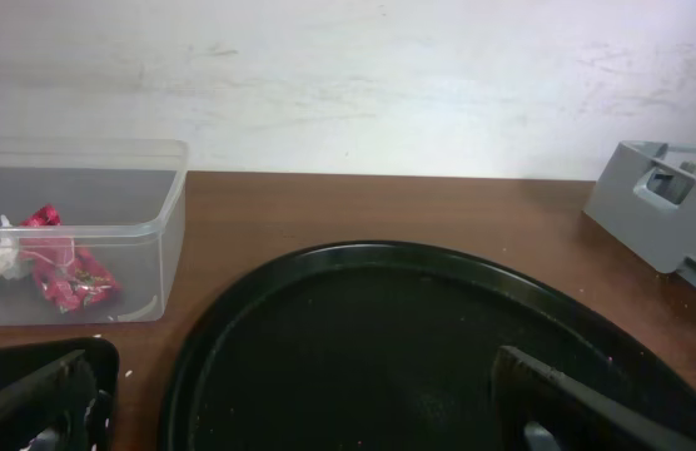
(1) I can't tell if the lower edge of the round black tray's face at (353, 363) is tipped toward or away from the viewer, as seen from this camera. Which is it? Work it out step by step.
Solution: Normal (right, down, forward): x=0.12, y=-0.86, z=-0.50
Result: Toward.
